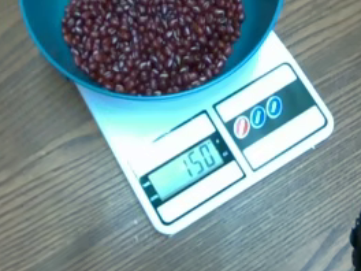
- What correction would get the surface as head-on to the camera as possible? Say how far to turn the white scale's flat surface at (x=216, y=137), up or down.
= turn it 6 deg down
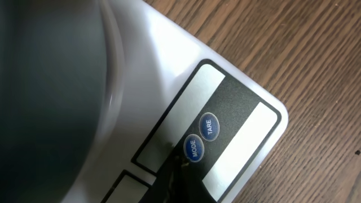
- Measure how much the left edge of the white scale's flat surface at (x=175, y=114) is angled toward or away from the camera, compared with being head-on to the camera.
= 1 deg toward
